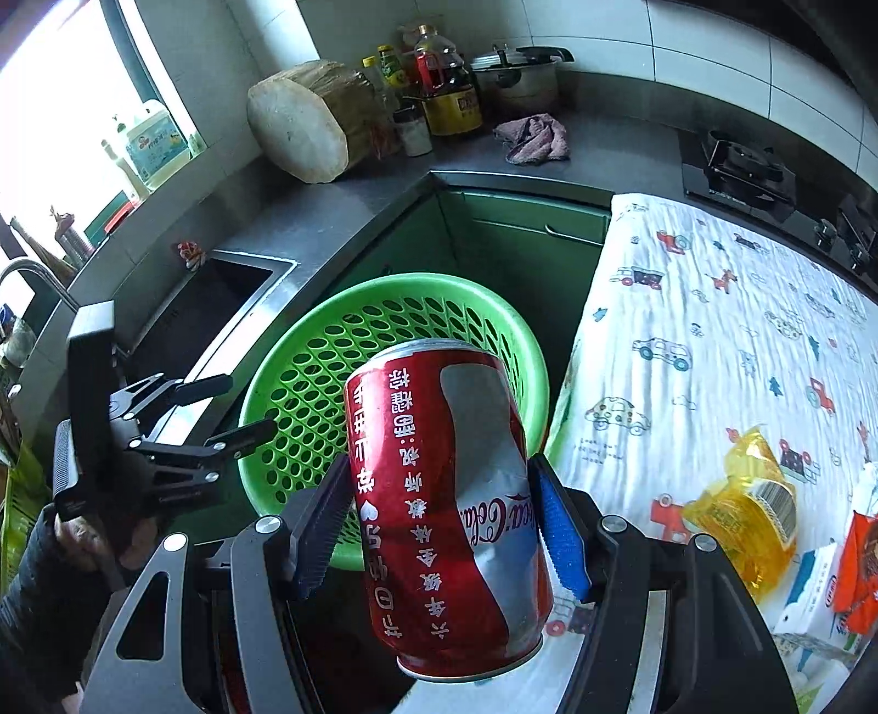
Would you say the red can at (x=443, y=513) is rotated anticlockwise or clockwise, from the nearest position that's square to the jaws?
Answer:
Anticlockwise
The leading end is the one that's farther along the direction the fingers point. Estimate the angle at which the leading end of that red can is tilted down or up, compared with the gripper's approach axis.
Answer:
Up by 52°
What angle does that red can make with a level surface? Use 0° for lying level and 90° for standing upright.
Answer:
14°
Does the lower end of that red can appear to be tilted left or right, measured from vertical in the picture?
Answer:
Right
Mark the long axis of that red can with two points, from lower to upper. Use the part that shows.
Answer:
(x=476, y=679) and (x=413, y=341)
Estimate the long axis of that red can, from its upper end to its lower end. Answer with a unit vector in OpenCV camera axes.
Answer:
[0.18, 0.89, -0.43]
